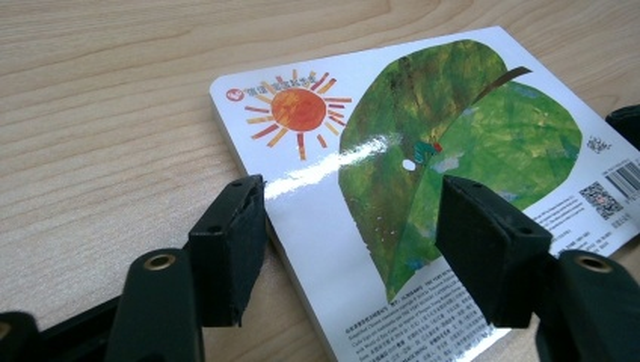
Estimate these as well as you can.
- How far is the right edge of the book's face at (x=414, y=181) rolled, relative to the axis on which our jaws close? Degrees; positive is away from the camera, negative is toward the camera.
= 10
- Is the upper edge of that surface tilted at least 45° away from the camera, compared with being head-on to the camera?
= nope
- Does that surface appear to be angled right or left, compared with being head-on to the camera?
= right
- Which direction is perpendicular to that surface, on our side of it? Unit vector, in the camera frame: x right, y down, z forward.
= (0.17, -0.50, -0.85)
